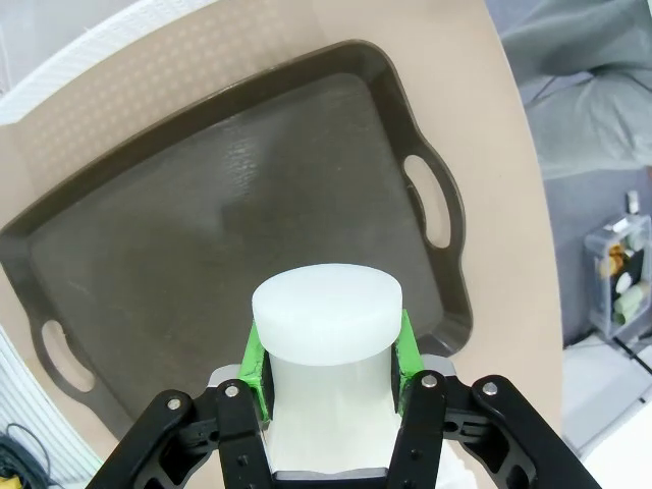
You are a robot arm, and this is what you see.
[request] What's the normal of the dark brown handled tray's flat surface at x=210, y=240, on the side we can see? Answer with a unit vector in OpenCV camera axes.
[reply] (0.11, 0.26, -0.96)
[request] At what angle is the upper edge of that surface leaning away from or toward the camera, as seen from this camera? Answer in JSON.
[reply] {"direction": "toward", "degrees": 15}
